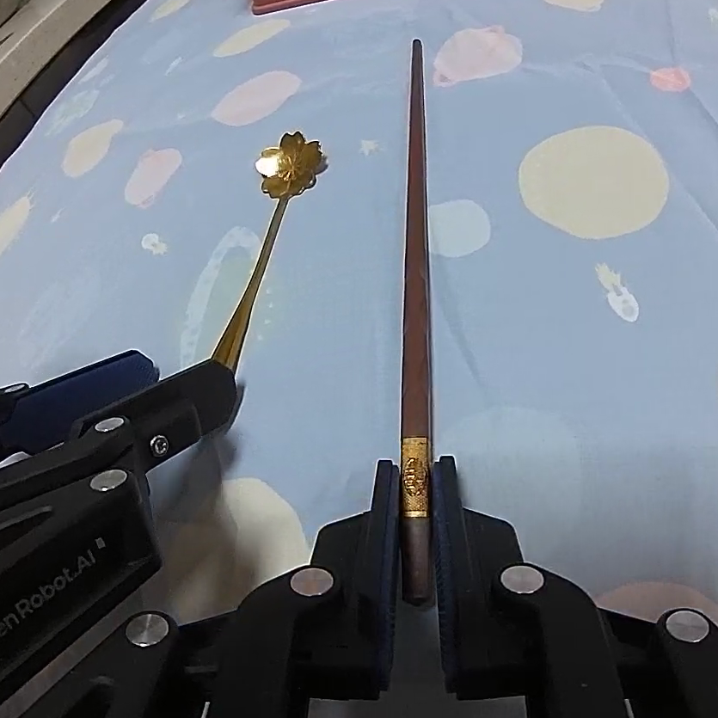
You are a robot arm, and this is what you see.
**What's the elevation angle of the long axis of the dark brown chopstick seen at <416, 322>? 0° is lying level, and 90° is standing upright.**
3°

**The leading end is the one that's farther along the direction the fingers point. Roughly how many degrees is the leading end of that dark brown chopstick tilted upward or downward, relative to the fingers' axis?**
upward by 43°

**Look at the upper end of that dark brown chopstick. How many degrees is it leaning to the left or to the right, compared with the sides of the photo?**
0°

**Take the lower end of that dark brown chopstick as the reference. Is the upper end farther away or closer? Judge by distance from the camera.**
farther away

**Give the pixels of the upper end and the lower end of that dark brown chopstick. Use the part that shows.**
<417, 39> and <415, 605>

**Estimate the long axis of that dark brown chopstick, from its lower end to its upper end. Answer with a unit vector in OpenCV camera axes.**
[0.06, -0.86, 0.51]

